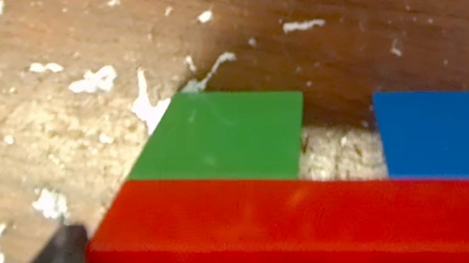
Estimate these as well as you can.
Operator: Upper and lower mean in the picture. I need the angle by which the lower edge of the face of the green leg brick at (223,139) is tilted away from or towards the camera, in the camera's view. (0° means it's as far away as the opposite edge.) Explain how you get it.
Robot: Normal (right, down, forward): [-0.01, -0.90, -0.44]
Result: 63 degrees towards
